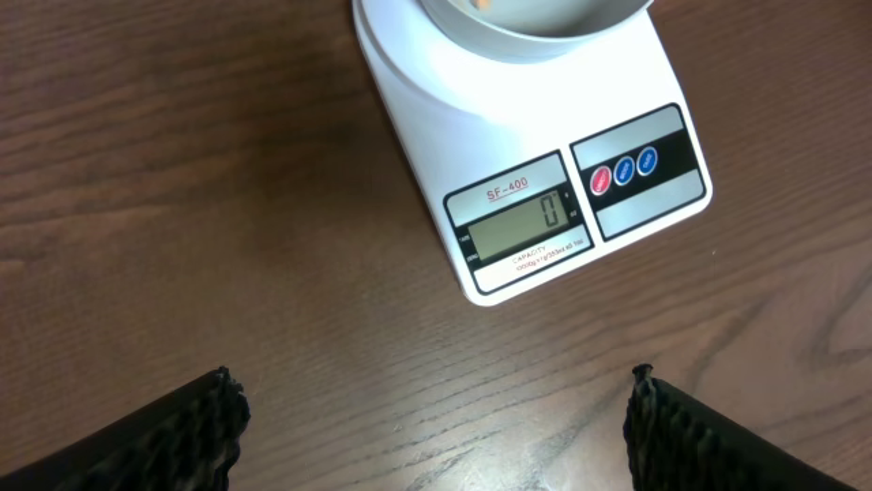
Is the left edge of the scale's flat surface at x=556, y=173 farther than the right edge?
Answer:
no
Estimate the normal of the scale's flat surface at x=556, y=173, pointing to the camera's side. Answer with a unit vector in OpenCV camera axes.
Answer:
x=0.14, y=0.02, z=-0.99
